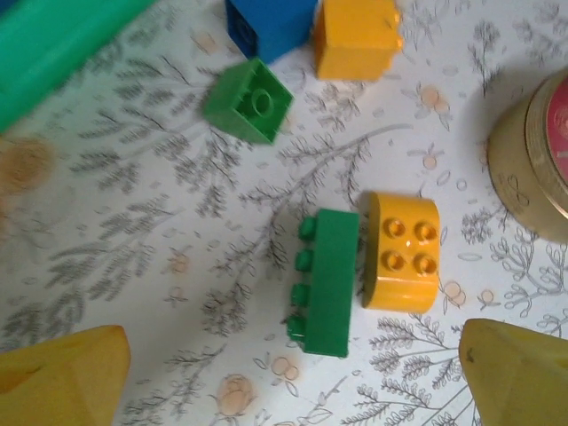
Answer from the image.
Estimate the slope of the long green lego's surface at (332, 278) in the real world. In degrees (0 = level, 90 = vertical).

6°

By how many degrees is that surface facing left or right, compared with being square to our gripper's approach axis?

1° right

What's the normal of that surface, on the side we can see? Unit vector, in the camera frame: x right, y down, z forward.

[-0.01, -0.25, -0.97]

